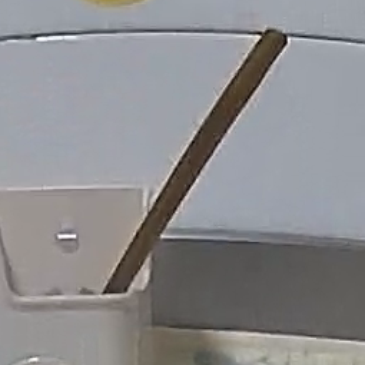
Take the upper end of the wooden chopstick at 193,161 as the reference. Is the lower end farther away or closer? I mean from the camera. Farther away.
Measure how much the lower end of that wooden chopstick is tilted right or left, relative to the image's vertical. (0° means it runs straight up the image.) 33° left.
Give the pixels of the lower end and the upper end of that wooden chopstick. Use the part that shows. 109,295 and 279,31
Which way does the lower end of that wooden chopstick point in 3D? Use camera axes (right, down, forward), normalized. (-0.47, 0.78, 0.42)
